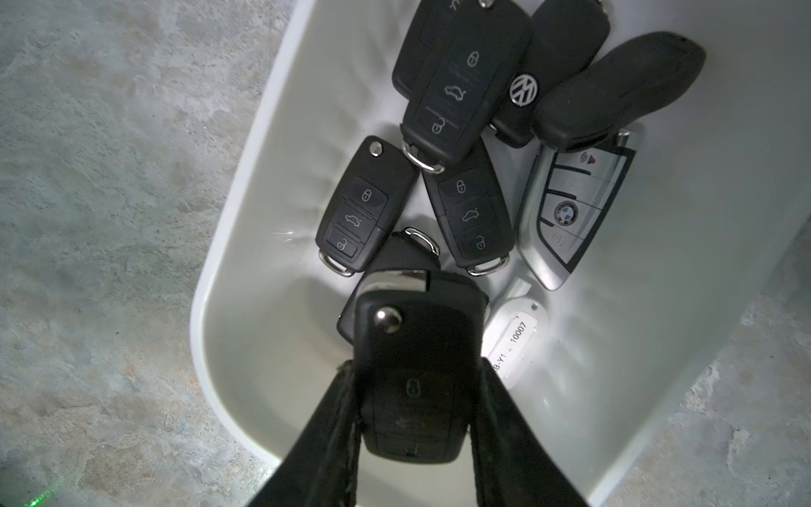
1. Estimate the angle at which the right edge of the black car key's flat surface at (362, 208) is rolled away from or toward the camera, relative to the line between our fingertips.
8° toward
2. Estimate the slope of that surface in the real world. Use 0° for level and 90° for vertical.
6°
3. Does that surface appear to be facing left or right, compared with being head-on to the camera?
Left
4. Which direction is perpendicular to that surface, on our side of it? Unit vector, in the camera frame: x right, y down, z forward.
(-0.16, 0.12, -0.98)
